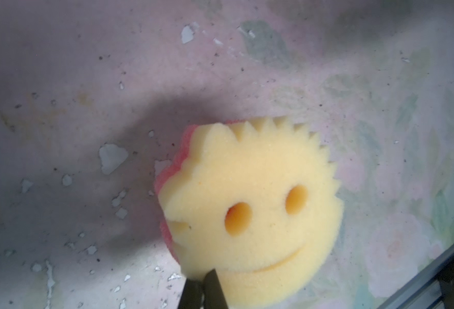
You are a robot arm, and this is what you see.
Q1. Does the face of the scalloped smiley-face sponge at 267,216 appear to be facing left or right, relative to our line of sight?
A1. right

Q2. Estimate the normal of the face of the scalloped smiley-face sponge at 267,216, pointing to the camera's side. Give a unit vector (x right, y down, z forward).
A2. (0.45, 0.03, -0.89)

